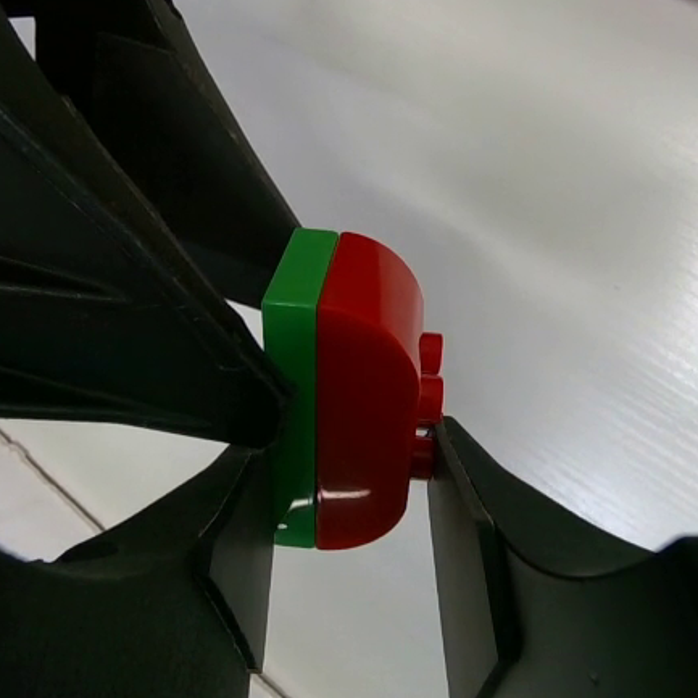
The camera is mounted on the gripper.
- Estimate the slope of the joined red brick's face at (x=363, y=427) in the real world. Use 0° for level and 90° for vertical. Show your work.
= Normal (right, down, forward): x=-0.05, y=0.55, z=-0.83
Up: x=-0.44, y=0.16, z=-0.89
Result: 32 deg
